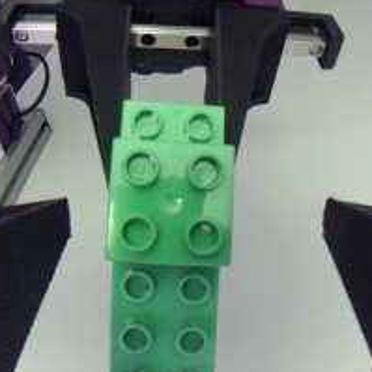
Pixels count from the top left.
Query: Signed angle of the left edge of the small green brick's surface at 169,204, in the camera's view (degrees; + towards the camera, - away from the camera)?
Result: -2
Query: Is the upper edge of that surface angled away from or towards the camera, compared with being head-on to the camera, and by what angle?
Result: 2° away
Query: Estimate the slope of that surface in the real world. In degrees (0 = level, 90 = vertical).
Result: 43°
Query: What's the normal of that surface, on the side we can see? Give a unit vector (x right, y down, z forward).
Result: (0.00, -0.08, -1.00)
